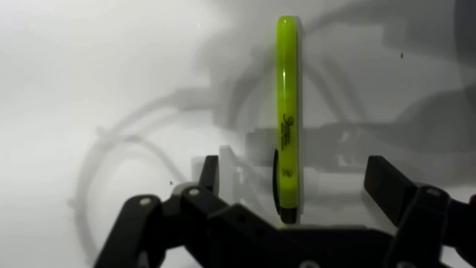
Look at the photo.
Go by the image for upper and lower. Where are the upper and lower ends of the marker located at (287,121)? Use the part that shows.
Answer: (289,15) and (286,223)
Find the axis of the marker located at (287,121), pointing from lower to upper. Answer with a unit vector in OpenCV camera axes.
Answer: [-0.04, -0.96, -0.27]
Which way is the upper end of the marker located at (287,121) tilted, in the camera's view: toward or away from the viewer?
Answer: toward
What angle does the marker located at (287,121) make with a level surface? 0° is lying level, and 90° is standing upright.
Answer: 0°
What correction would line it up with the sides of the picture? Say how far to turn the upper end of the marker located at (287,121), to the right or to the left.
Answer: turn it left by 1°
